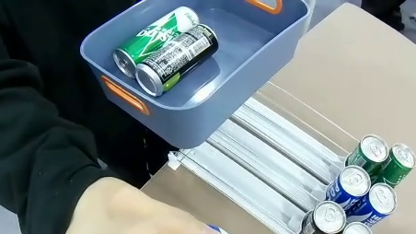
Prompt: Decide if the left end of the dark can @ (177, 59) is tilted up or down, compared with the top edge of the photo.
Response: down

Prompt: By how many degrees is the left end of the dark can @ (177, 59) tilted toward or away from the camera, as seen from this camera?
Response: 28° toward

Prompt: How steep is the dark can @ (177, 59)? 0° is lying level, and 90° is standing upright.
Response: 2°

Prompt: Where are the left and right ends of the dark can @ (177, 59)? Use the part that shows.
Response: (140, 86) and (215, 33)

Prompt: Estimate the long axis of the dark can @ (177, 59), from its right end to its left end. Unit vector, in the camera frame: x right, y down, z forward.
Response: (-0.68, 0.59, -0.43)

